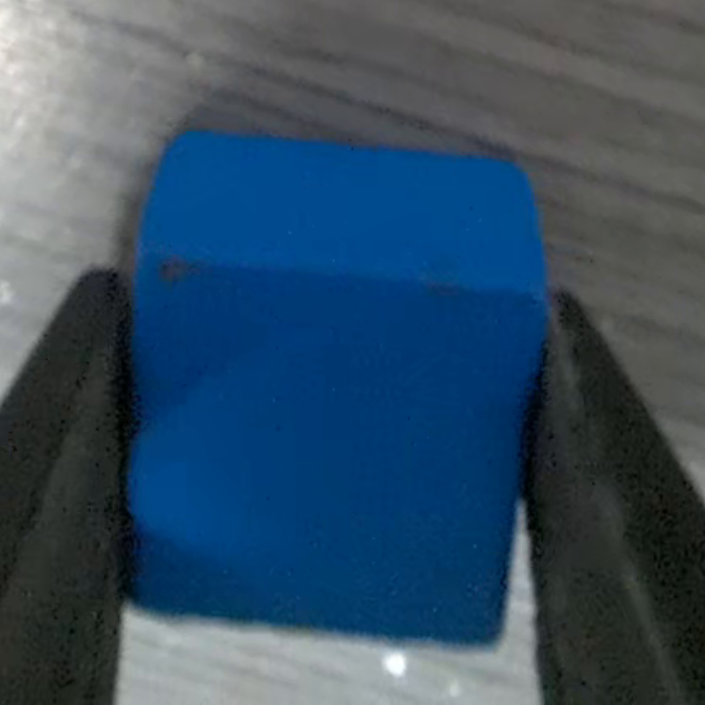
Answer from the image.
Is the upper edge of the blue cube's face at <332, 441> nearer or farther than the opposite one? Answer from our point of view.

nearer

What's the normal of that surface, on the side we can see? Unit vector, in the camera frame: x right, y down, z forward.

(-0.01, 0.64, -0.77)

